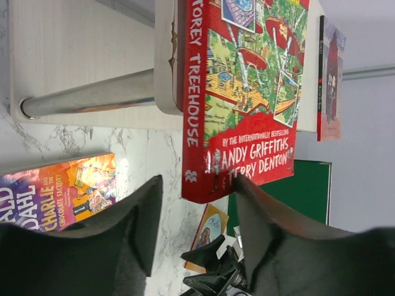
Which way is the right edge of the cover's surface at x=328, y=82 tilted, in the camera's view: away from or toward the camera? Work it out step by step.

Normal (right, down, forward): (0.73, 0.06, -0.68)
Result: away from the camera

